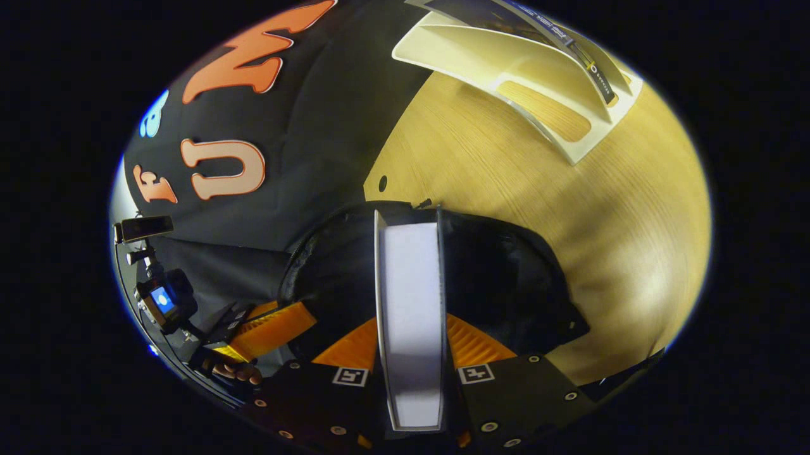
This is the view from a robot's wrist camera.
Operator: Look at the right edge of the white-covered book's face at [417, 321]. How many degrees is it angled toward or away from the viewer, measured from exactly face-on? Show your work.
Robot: Normal (right, down, forward): x=-0.09, y=-0.31, z=-0.95
Result: Toward by 2 degrees.
